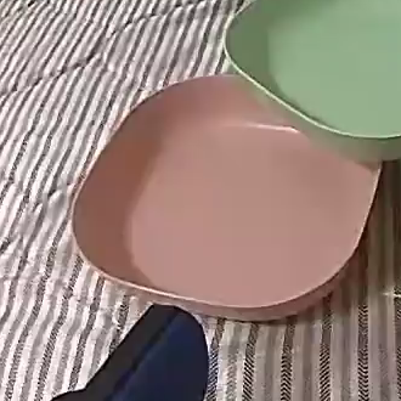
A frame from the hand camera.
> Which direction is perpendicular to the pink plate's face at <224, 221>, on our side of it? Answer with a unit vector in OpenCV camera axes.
x=-0.24, y=-0.65, z=-0.73
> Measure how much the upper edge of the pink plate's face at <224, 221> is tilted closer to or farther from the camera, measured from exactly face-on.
40 deg farther
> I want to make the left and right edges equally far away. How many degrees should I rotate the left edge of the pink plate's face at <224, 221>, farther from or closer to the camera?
turn it 16 deg closer to the camera
